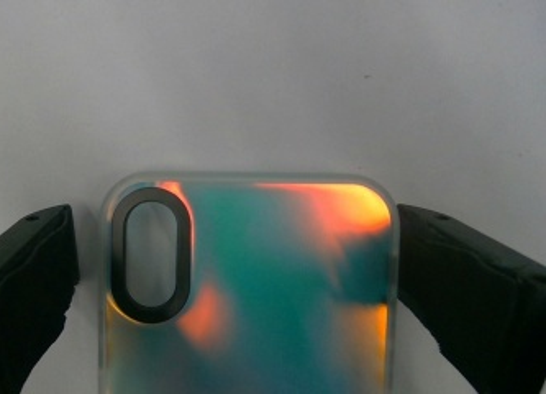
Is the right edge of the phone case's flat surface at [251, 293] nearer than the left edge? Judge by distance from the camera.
No
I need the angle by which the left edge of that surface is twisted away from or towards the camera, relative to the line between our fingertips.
0 degrees
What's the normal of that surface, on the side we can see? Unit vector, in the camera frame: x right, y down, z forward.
x=0.20, y=0.06, z=-0.98
